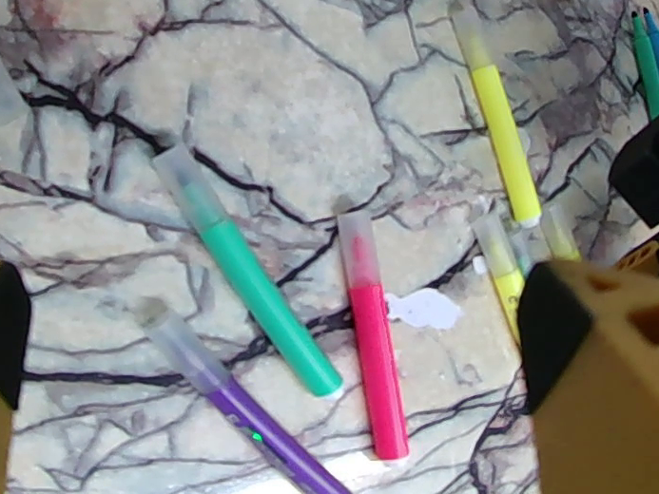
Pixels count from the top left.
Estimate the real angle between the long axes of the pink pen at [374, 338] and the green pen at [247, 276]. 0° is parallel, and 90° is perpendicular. 26 degrees
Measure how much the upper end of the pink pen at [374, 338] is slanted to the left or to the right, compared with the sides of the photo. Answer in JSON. {"direction": "left", "degrees": 9}
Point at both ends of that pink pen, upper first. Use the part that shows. [352, 212] and [393, 460]
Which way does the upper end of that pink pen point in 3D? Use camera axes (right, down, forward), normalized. (-0.17, -0.99, -0.01)
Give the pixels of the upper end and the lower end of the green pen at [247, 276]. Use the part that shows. [166, 150] and [332, 393]
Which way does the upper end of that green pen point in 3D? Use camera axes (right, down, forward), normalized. (-0.52, -0.82, -0.25)
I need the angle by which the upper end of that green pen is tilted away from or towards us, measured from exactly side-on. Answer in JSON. {"direction": "towards", "degrees": 14}
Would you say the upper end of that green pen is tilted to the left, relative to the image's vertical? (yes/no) yes
